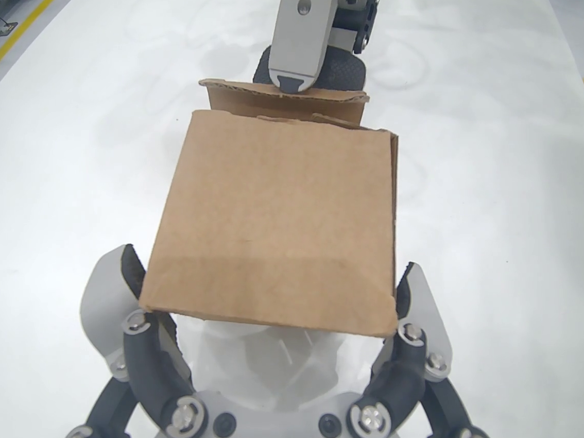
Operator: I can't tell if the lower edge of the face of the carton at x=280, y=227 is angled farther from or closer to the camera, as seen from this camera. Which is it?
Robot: closer to the camera
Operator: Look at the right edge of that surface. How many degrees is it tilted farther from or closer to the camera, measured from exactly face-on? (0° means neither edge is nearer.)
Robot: farther from the camera by 2 degrees
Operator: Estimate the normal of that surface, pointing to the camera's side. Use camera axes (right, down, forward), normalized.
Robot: (0.08, -0.44, -0.89)
